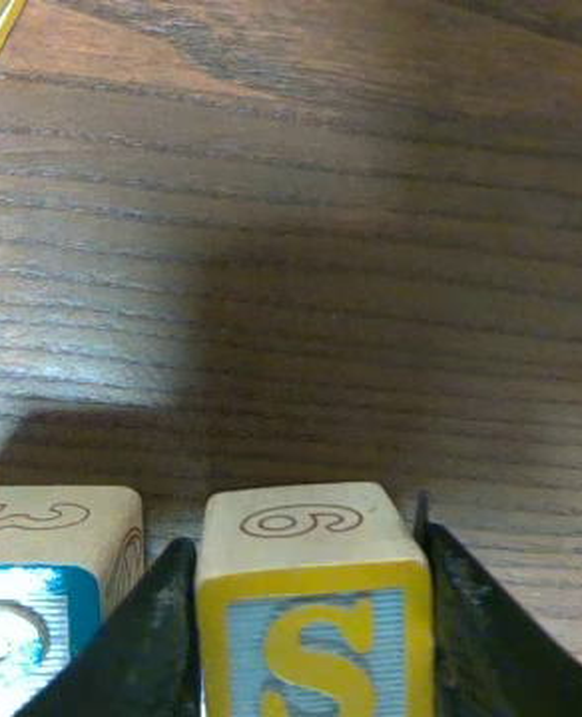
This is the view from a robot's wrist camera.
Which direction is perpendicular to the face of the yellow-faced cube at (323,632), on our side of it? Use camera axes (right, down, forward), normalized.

x=0.06, y=0.06, z=-1.00

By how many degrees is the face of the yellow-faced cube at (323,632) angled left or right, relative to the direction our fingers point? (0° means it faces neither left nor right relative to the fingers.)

right by 4 degrees

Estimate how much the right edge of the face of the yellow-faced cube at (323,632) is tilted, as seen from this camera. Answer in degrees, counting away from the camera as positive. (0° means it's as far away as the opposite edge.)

7

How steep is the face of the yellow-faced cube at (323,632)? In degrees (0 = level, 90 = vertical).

4 degrees

